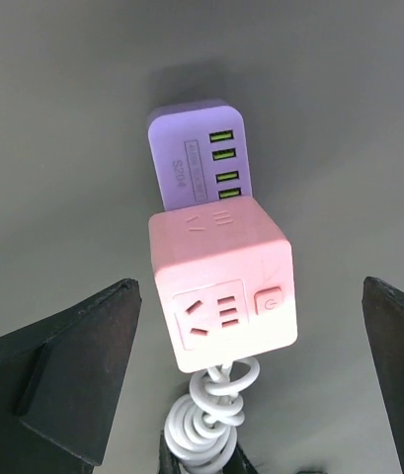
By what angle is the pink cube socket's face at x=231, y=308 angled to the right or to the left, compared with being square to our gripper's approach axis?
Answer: 16 degrees to the right.
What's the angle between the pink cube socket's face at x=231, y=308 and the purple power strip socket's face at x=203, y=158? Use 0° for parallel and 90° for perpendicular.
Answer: 1 degree.
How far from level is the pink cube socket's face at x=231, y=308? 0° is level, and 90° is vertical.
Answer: 4 degrees.
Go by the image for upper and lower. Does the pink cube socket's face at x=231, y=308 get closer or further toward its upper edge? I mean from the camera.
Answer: Closer.
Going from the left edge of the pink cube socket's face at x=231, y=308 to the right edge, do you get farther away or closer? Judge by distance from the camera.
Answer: Farther away.
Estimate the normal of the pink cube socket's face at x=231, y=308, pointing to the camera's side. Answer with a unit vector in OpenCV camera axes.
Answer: (0.13, 0.41, -0.90)
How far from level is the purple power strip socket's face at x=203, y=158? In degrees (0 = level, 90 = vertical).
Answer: 3 degrees.
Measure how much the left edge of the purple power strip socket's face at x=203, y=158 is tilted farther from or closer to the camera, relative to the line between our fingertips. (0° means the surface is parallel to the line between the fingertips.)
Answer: 15 degrees closer to the camera.
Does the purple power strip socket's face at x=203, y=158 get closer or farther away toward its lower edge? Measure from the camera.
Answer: Farther away.
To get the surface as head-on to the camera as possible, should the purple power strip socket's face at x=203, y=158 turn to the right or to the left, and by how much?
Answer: Turn it 8 degrees to the left.
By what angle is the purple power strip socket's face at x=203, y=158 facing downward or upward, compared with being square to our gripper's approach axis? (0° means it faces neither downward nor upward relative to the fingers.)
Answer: 24 degrees upward.
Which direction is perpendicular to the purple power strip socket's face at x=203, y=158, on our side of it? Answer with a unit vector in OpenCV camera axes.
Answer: (0.13, 0.42, -0.90)
